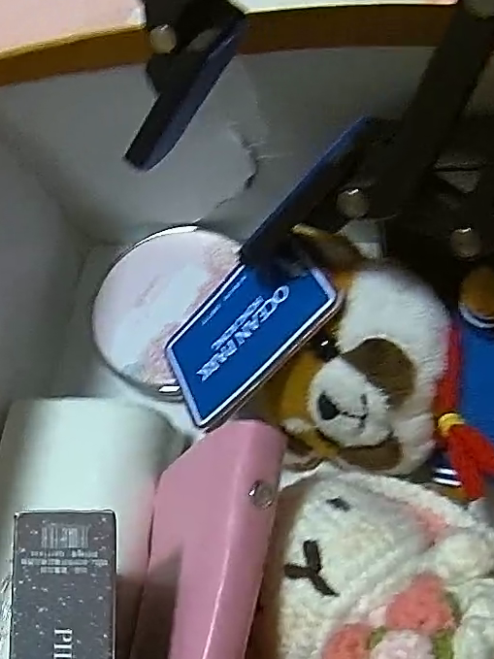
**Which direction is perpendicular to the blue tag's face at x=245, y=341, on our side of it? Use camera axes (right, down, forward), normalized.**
x=-0.67, y=-0.29, z=-0.69

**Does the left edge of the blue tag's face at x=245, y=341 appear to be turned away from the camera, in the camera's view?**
yep

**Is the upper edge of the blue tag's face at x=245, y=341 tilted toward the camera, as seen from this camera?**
nope

